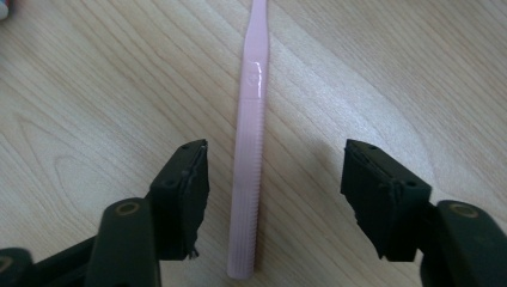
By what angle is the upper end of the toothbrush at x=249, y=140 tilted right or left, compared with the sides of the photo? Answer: 4 degrees right.
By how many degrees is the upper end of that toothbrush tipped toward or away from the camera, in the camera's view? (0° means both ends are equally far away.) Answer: 4 degrees toward.
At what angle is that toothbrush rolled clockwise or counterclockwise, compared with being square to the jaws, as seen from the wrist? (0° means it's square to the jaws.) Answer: 4 degrees clockwise.
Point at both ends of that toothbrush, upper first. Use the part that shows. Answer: x=258, y=0 and x=240, y=279
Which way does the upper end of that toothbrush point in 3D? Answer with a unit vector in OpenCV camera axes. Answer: (0.07, -1.00, -0.07)
